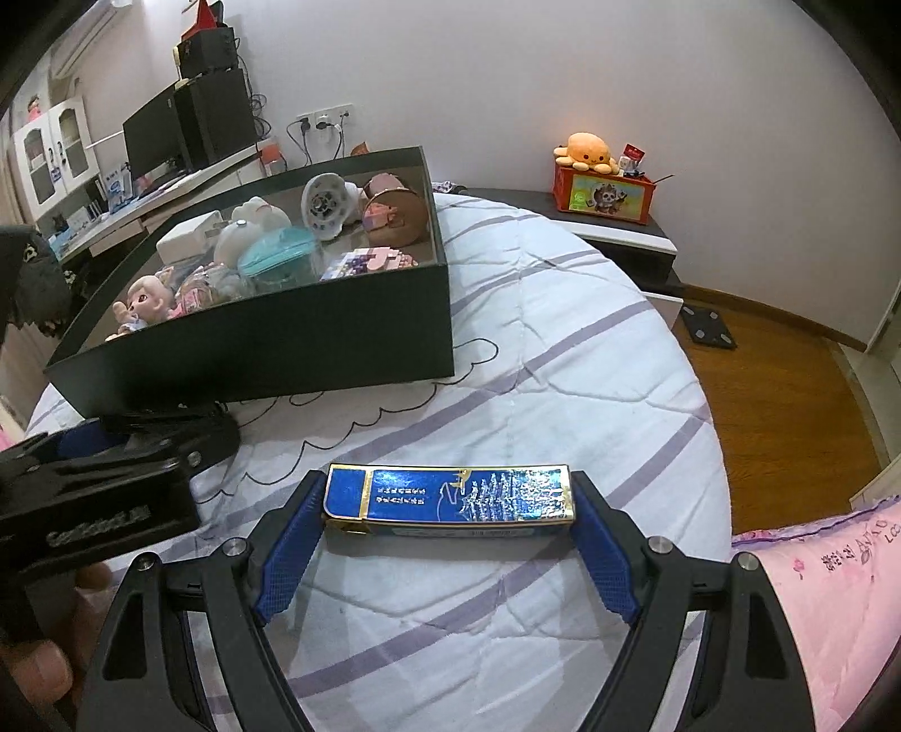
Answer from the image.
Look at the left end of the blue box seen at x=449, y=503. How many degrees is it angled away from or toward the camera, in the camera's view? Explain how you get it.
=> Ends: left x=324, y=496; right x=573, y=499
Axis, right to left (right, down, forward): x=-1.00, y=0.00, z=0.03
Result: 2 deg away
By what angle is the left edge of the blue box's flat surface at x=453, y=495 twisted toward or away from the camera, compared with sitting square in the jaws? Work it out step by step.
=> Normal (right, down, forward): x=-0.03, y=-0.68, z=-0.73
Line between the fingertips: x=1.00, y=0.00, z=0.02
Result: 3 deg away
